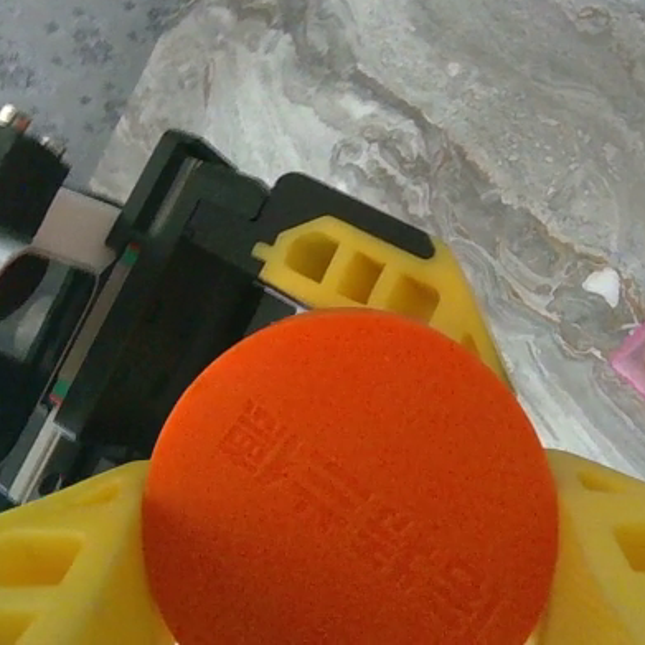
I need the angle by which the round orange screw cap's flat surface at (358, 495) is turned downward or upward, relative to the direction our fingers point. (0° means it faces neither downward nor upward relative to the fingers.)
32 degrees upward
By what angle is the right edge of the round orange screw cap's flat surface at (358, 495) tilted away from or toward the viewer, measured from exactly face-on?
0 degrees
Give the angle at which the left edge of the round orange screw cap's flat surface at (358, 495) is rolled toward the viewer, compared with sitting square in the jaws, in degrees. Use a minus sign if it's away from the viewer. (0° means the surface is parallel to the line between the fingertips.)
-1
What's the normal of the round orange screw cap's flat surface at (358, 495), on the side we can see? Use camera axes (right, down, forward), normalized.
(-0.06, 0.00, -1.00)
